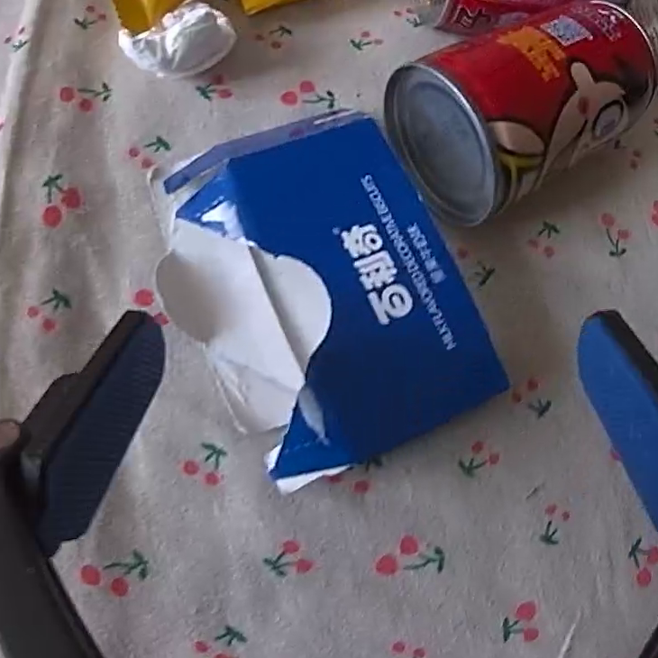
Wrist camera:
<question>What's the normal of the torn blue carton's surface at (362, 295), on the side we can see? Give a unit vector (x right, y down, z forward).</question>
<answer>[0.08, -0.21, -0.97]</answer>
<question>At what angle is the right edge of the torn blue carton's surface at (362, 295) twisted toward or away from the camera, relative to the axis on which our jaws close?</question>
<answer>Away by 8 degrees</answer>
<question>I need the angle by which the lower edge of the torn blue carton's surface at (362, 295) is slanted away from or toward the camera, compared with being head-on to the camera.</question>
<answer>Toward by 16 degrees</answer>
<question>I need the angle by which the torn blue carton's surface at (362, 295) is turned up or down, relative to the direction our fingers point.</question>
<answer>Up by 44 degrees</answer>
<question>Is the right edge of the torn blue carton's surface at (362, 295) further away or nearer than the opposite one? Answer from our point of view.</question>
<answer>Further away</answer>
